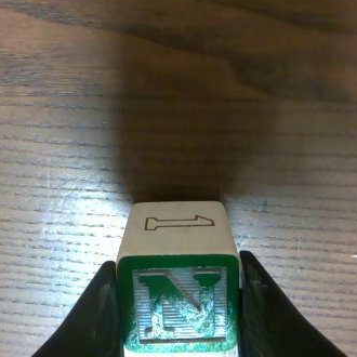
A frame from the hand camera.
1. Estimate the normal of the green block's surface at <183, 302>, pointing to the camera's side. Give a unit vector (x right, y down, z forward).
(0.02, 0.17, -0.98)
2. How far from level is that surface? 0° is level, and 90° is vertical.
7 degrees.
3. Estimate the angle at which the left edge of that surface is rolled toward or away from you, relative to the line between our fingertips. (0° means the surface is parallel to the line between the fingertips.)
0 degrees.
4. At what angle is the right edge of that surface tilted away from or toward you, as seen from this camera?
Away from me by 2 degrees.
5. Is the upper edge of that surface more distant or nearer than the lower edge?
Nearer.
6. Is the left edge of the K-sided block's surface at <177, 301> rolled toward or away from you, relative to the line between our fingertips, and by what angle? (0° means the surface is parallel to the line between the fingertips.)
0 degrees.
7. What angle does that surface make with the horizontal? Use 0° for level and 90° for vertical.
8 degrees.
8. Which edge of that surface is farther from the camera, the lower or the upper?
The lower edge.
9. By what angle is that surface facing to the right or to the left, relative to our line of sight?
To the right by 1 degree.
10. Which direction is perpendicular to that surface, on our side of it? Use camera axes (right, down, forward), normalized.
(0.02, 0.17, -0.99)
